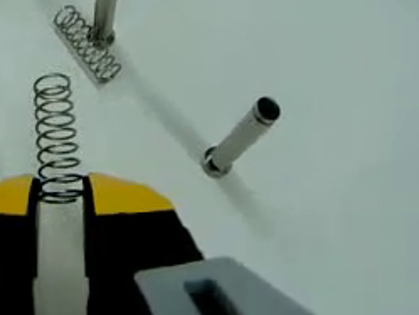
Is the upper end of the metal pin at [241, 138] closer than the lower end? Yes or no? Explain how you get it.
Ends: upper [274, 101]; lower [206, 172]
Axis, lower to upper (right, down, forward): [0.35, -0.36, -0.87]
Result: yes
